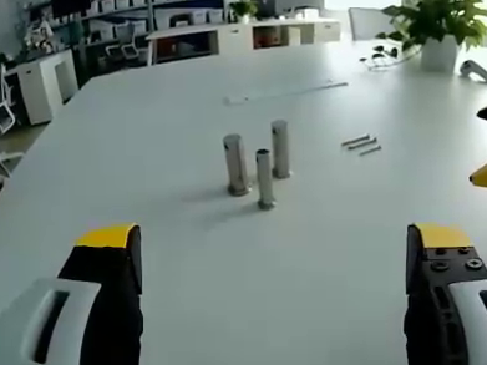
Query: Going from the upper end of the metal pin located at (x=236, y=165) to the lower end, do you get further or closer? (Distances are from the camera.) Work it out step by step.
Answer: Ends: lower (x=240, y=195); upper (x=232, y=134)
Axis, upper to lower (right, down, forward): x=0.10, y=0.80, z=0.59
Result: further
